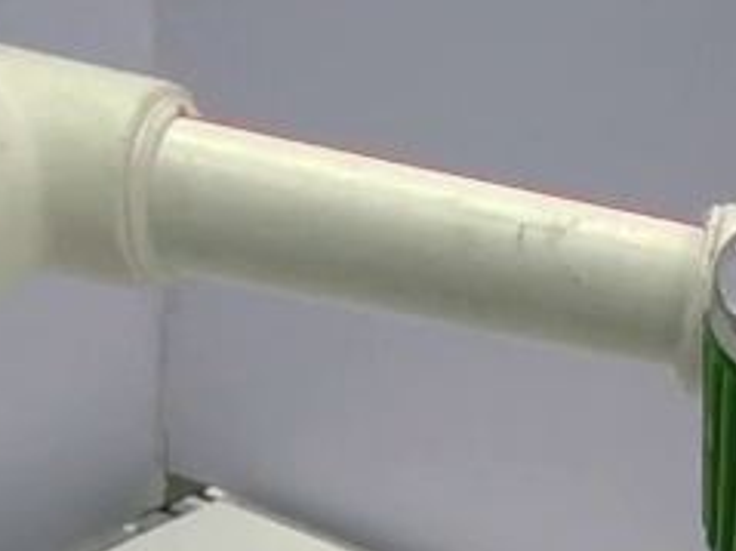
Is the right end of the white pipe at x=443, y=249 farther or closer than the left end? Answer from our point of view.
Closer.

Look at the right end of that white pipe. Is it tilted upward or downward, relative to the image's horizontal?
Down.

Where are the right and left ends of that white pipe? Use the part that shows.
x=700, y=308 and x=151, y=182

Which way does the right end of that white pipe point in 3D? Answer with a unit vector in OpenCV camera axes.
(0.94, 0.19, -0.27)

